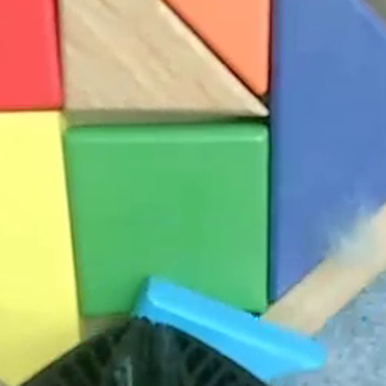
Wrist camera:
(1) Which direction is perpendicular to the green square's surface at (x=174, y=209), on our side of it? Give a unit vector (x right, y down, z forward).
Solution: x=-0.01, y=0.38, z=-0.92
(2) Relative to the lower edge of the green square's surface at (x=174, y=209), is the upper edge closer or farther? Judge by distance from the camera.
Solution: Closer.
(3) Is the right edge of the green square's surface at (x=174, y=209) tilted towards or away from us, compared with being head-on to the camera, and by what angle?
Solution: 2 deg towards.
